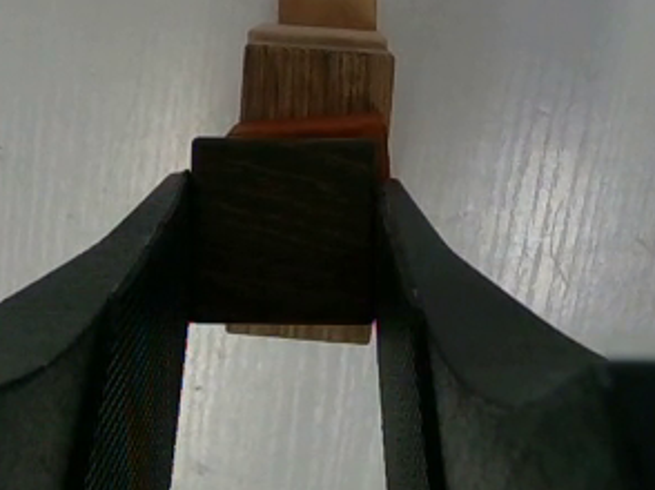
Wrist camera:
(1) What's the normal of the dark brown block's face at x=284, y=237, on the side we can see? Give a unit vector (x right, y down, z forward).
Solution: (-0.01, 0.05, -1.00)
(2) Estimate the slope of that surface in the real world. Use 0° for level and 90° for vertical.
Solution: 14 deg
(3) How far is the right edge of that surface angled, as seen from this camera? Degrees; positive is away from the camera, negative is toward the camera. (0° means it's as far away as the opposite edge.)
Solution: -3
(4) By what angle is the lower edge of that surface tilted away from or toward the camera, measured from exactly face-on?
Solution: Away by 3 deg
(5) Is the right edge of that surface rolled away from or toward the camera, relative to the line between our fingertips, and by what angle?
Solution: Toward by 1 deg
